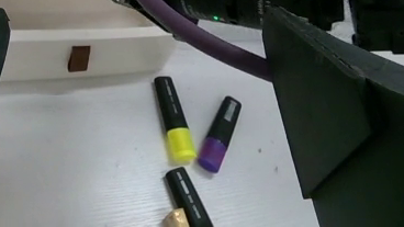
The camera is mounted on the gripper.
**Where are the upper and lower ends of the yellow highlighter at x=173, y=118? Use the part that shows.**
x=162, y=76 and x=185, y=164

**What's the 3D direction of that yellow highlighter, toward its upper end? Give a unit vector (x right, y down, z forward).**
[-0.27, -0.87, 0.41]

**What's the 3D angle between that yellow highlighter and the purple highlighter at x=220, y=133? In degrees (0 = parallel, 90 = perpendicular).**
39 degrees

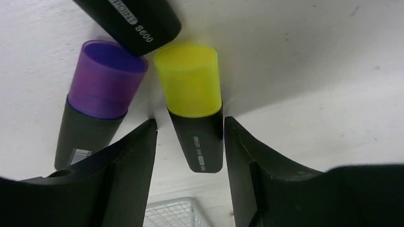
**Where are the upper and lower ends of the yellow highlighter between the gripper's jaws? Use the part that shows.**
x=183, y=43 and x=206, y=174

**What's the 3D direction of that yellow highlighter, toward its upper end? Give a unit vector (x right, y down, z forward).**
[-0.10, -0.64, -0.76]

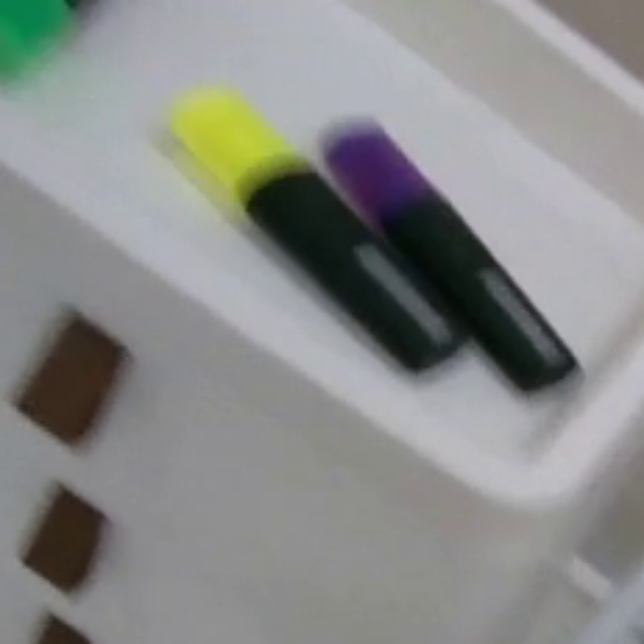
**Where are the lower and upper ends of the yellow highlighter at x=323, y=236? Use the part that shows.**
x=445, y=360 and x=182, y=95

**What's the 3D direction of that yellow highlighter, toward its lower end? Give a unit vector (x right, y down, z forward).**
[0.63, 0.64, -0.43]

